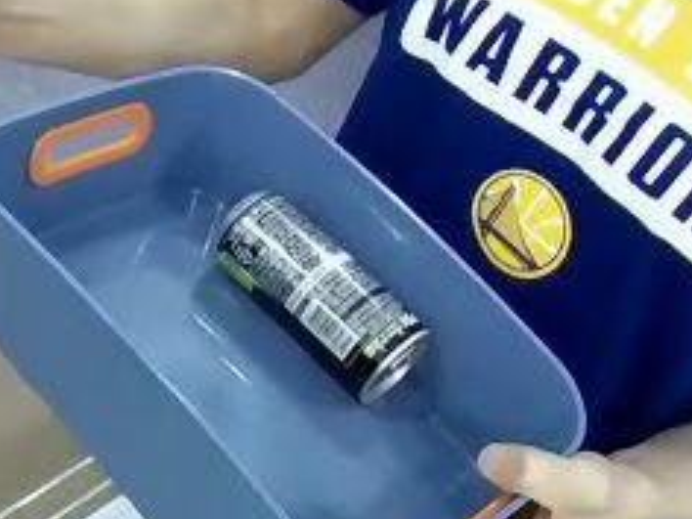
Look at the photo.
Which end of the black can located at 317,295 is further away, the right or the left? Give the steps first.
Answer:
Ends: right 403,379; left 229,213
Axis, left to right (right, down, forward): (0.70, 0.65, -0.31)
Result: The left end.
